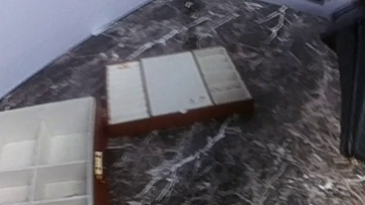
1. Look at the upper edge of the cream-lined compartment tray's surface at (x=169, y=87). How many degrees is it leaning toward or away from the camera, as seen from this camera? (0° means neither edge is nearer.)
Away by 52°.
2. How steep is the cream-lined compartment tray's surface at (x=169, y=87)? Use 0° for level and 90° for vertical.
0°.
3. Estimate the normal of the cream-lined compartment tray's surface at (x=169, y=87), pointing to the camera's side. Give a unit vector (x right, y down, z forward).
[-0.08, -0.76, -0.65]
